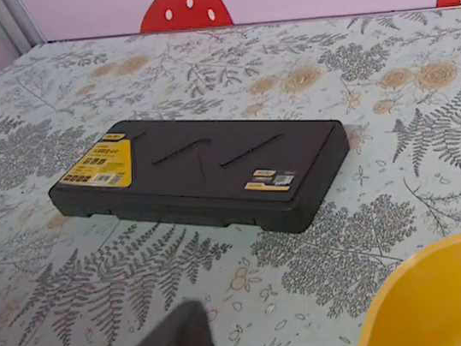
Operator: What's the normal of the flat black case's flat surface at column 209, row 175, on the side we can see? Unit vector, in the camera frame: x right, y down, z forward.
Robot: [-0.41, -0.72, -0.56]
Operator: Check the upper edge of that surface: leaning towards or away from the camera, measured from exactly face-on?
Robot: away from the camera
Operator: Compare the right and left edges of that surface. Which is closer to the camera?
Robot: the right edge
